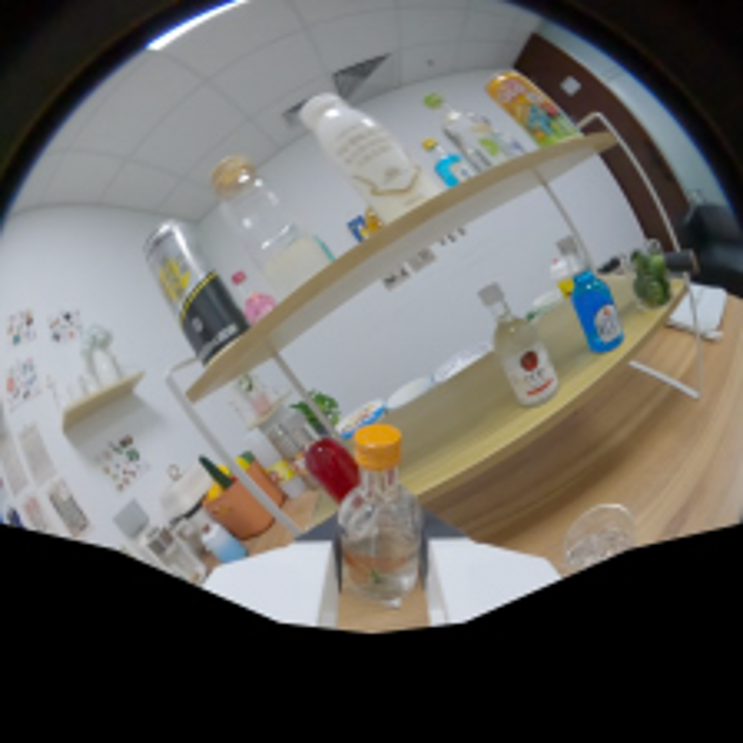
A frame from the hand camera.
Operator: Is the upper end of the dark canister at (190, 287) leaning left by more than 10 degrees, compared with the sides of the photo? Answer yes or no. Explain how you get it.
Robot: Ends: upper (159, 228); lower (228, 347)
Result: yes
